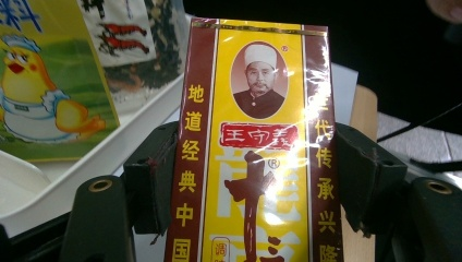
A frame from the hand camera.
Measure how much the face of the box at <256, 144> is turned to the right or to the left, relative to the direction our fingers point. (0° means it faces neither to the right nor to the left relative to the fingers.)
to the right by 4 degrees

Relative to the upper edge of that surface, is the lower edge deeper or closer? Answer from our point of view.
closer

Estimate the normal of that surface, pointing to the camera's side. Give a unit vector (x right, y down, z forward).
[0.05, -0.26, -0.96]

